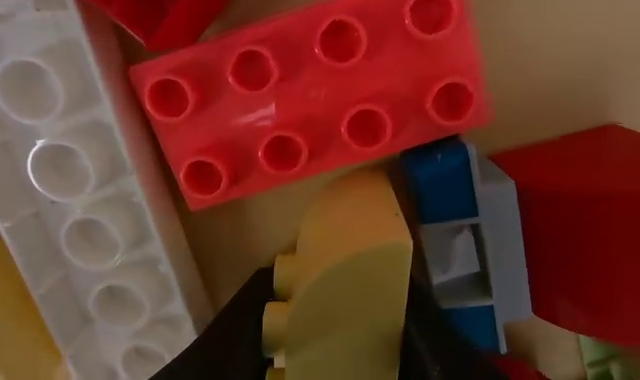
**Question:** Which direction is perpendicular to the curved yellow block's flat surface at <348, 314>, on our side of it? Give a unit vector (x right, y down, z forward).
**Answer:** (-0.01, 0.37, -0.93)

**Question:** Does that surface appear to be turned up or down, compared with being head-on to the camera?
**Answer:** Down.

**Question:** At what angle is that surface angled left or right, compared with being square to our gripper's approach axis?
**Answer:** Right by 1 degree.

